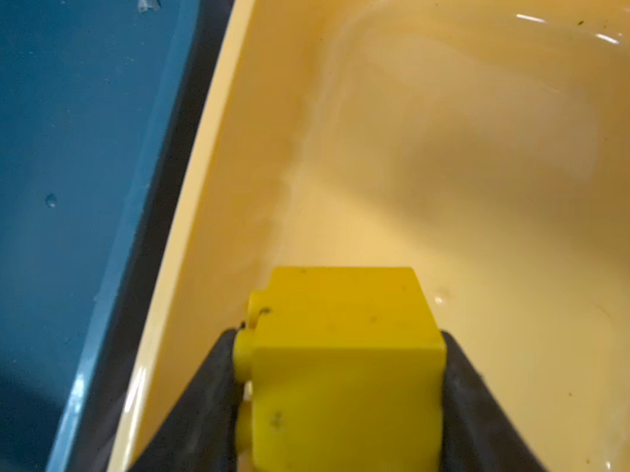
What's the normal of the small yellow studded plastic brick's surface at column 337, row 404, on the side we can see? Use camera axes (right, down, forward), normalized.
x=-0.04, y=0.30, z=-0.95

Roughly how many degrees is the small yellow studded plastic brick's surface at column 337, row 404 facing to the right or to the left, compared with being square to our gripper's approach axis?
To the left by 1°

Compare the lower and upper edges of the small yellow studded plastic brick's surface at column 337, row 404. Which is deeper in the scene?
The lower edge

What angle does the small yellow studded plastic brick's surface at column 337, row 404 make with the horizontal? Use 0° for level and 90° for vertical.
13°

